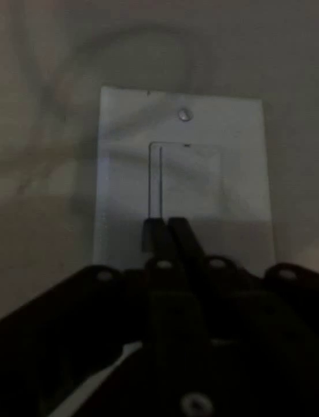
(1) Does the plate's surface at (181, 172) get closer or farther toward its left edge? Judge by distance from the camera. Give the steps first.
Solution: Normal (right, down, forward): x=0.24, y=-0.27, z=-0.93
Result: closer
